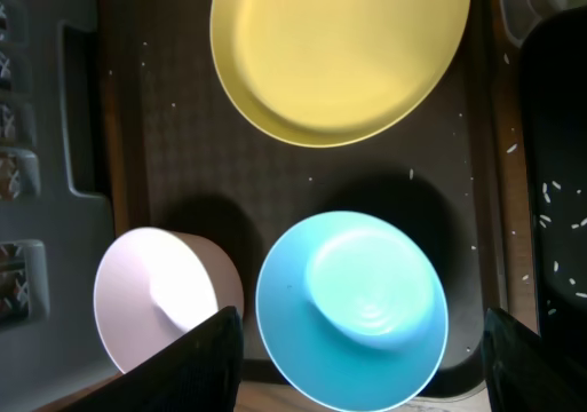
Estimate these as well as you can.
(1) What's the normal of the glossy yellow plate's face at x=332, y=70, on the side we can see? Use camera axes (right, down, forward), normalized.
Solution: x=-0.47, y=0.03, z=-0.88
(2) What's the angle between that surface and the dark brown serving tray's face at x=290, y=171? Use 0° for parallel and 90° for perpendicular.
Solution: 1 degree
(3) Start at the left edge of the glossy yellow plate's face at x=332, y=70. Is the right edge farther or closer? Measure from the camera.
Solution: closer
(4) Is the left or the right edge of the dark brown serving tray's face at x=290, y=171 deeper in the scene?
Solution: the left edge
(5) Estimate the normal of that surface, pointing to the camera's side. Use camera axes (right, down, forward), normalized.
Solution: x=-0.48, y=0.03, z=-0.88
